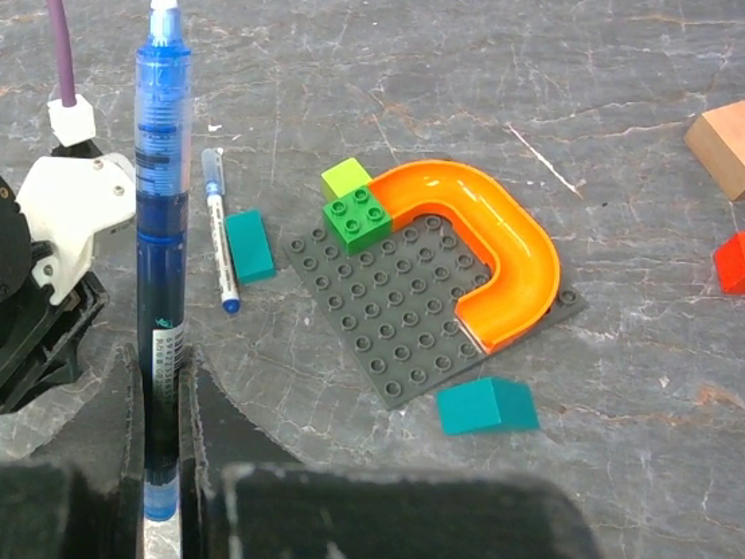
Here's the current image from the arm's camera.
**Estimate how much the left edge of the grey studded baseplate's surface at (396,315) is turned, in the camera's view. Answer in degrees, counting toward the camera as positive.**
3

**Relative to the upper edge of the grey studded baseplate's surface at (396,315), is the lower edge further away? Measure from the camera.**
nope

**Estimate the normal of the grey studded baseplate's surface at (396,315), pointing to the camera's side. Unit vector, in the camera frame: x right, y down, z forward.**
x=0.01, y=-0.43, z=-0.90

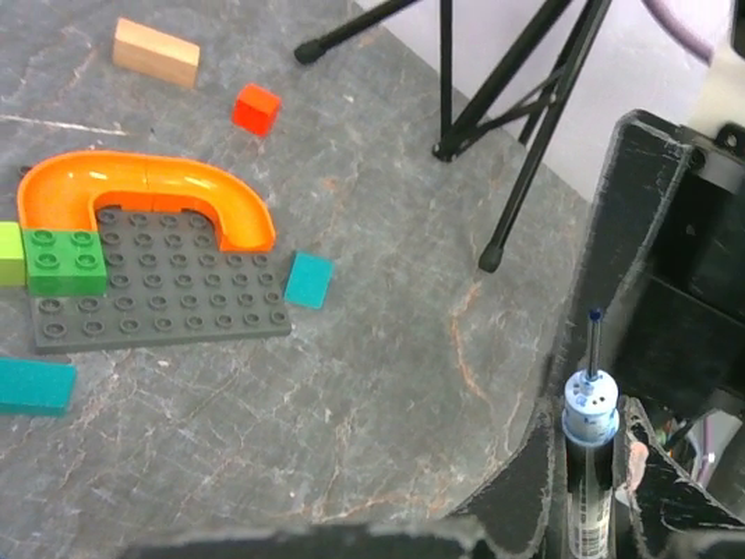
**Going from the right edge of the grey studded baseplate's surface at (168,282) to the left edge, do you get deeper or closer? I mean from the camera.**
closer

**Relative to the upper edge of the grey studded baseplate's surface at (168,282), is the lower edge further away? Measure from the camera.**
nope

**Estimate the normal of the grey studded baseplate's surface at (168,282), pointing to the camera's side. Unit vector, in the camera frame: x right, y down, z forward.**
x=0.34, y=-0.57, z=-0.75

